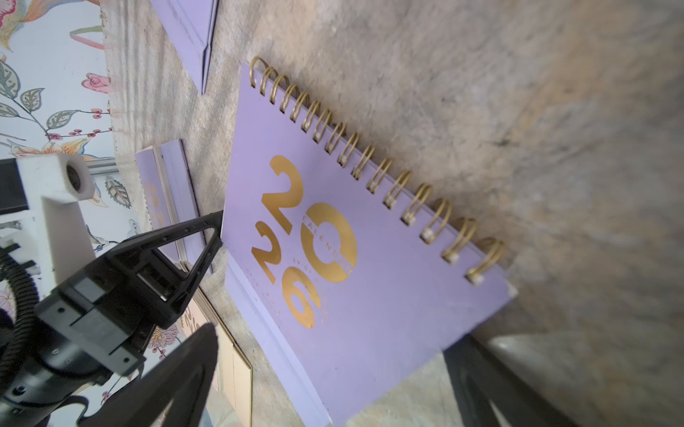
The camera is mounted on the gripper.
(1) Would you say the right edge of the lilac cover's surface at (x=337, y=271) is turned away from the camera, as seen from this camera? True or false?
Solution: false
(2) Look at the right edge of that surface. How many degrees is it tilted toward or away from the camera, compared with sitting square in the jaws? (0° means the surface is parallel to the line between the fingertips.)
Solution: toward by 40°
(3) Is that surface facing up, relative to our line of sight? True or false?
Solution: false
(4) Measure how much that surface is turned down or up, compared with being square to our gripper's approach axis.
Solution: up by 9°
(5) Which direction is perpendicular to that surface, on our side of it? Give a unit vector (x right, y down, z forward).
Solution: x=-0.62, y=0.25, z=-0.74
